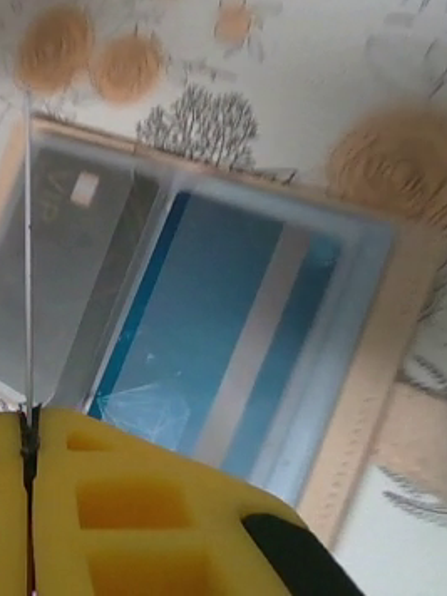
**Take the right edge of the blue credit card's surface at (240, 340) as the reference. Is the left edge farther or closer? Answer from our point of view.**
Farther

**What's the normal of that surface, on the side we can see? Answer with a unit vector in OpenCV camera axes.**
[-0.32, -0.08, -0.94]

